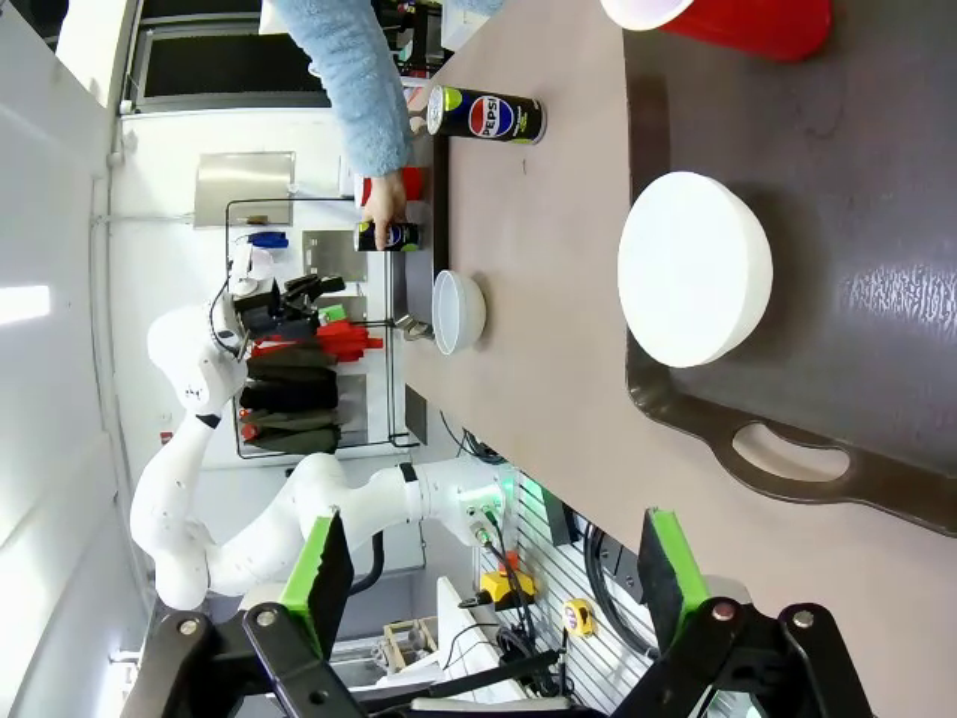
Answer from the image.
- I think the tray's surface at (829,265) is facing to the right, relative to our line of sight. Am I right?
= Nope.
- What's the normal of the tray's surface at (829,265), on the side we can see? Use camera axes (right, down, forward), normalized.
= [-0.93, 0.06, -0.36]
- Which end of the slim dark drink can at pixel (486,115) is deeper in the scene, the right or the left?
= The right end.
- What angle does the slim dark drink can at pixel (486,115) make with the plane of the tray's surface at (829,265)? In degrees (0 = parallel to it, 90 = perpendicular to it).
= 88 degrees.
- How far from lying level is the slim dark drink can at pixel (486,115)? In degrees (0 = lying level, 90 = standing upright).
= 87 degrees.
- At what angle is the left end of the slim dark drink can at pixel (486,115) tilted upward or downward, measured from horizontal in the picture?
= 9 degrees upward.
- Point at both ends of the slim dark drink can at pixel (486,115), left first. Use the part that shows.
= (427,108) and (544,125)
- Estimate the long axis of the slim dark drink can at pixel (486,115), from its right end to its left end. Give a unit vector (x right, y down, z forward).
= [-0.92, 0.03, -0.39]
